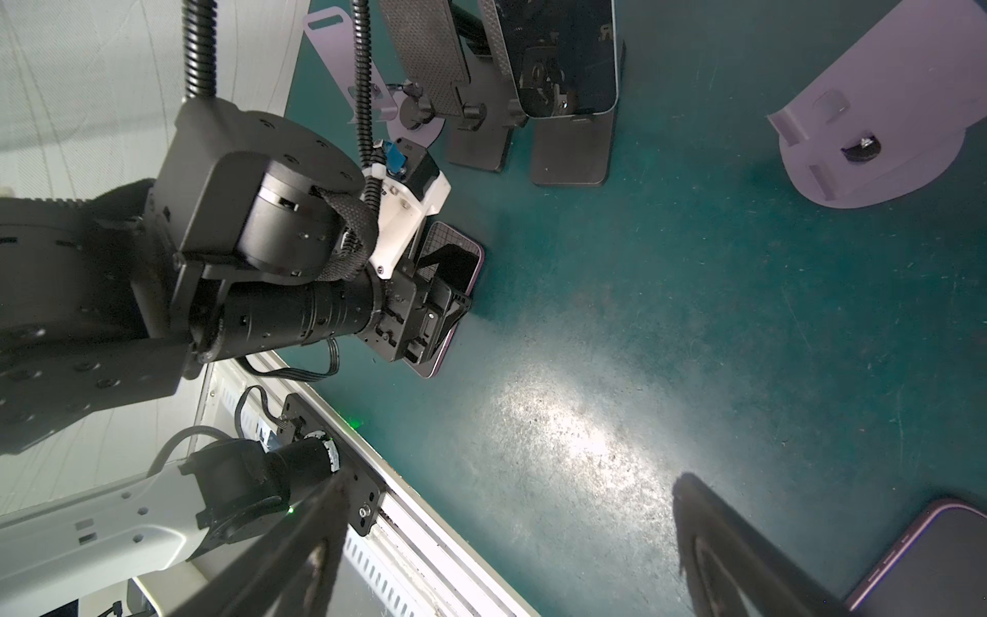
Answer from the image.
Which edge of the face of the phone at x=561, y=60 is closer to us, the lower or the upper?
upper
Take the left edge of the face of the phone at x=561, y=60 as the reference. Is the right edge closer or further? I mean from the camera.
closer
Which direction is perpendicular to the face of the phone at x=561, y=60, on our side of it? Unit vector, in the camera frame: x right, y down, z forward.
x=-0.39, y=0.81, z=-0.43
